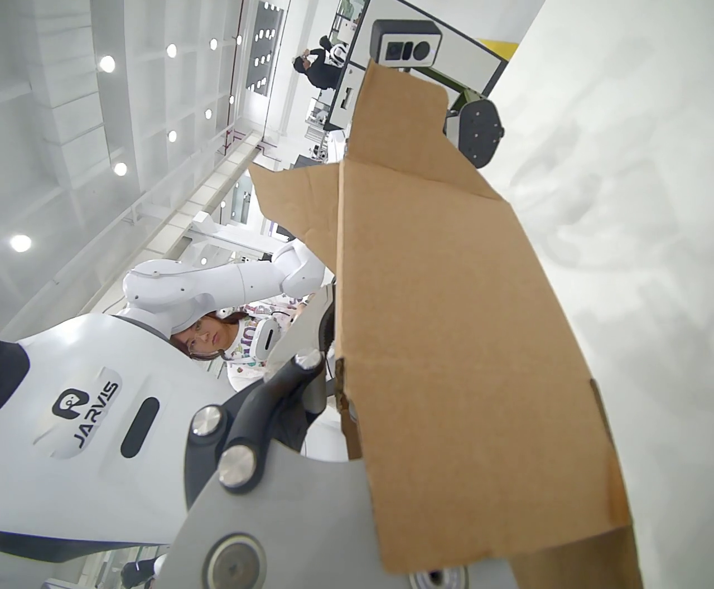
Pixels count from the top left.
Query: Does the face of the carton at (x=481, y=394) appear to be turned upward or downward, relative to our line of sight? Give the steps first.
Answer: Normal (right, down, forward): x=0.07, y=-0.49, z=-0.87
Result: Upward.
